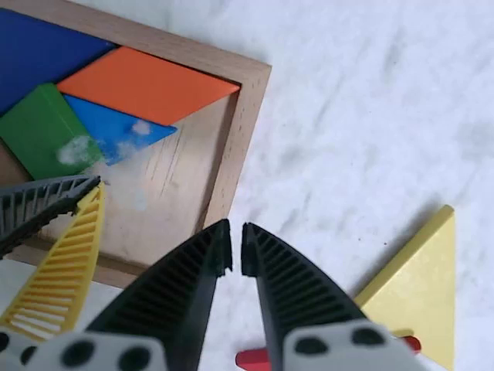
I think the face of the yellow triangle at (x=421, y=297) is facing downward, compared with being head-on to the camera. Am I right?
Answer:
Yes.
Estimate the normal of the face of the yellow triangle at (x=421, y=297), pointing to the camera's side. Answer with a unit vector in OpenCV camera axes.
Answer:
x=0.01, y=0.29, z=-0.96
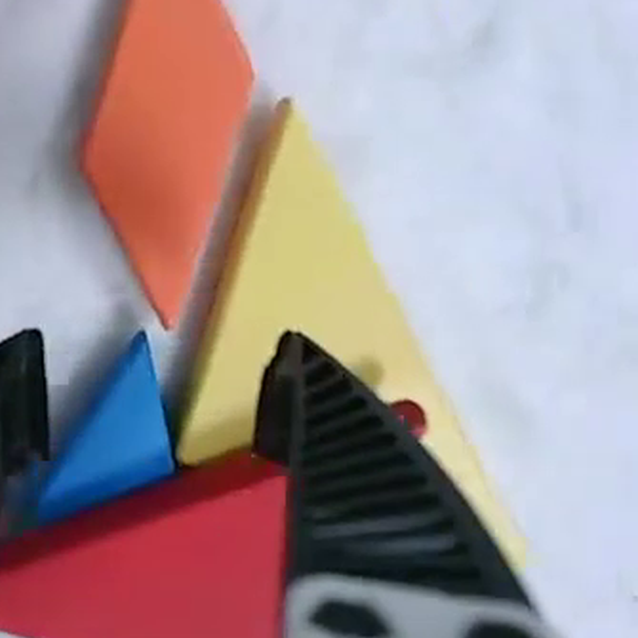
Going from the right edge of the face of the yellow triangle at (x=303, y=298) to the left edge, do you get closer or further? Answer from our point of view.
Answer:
Closer.
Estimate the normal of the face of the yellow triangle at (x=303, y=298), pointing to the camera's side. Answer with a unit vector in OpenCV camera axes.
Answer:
x=0.30, y=0.17, z=-0.94
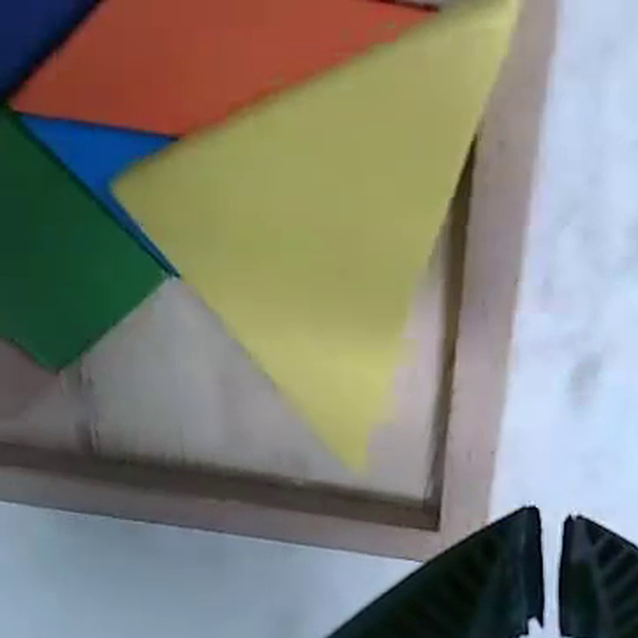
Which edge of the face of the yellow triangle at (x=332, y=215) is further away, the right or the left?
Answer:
Left.
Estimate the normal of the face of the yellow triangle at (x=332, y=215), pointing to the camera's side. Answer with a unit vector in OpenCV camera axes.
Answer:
x=-0.24, y=0.47, z=-0.85
